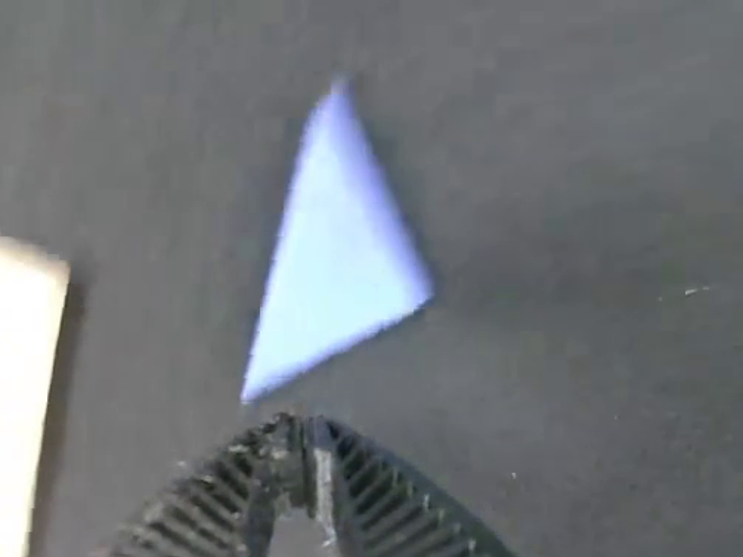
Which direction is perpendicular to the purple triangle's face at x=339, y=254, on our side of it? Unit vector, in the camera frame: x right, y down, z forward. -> x=0.00, y=0.37, z=-0.93
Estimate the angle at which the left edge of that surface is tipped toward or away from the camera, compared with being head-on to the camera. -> away by 2 deg
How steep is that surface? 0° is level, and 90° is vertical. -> 0 deg
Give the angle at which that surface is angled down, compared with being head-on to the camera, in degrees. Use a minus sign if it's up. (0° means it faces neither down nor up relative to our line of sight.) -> 19
